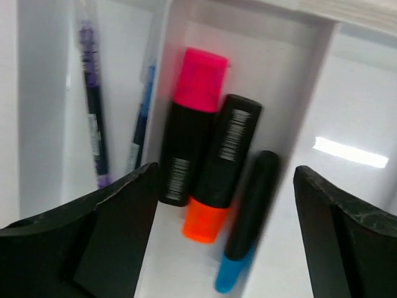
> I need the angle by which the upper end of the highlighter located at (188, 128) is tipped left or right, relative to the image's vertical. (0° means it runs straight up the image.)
14 deg right
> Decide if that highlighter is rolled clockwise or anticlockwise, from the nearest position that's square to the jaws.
Clockwise
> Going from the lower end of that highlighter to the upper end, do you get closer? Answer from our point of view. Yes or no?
Yes
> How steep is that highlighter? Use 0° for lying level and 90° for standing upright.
0 deg
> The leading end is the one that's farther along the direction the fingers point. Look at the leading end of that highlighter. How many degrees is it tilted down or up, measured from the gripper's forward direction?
60 deg up
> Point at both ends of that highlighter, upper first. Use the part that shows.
(207, 52) and (170, 204)
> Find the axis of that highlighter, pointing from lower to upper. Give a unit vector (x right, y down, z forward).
(0.23, -0.88, -0.41)
